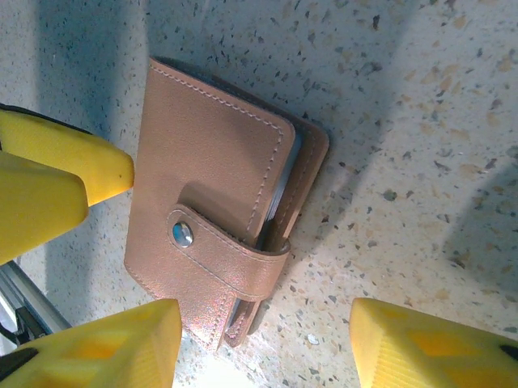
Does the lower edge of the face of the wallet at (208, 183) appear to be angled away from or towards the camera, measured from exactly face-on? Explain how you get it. Normal (right, down, forward): x=-0.57, y=0.18, z=-0.80
Result: Away from the camera
